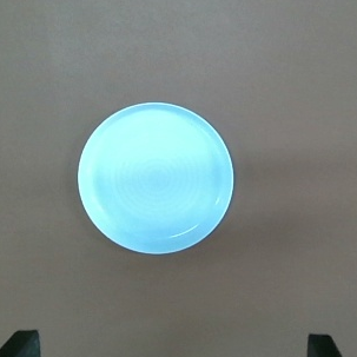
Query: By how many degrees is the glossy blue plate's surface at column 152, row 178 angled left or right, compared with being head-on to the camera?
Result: 3° left
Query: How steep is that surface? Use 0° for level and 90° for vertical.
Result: 1°
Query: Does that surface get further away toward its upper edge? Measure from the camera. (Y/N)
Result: N
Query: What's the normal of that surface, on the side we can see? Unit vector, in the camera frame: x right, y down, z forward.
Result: [0.00, 0.20, -0.98]
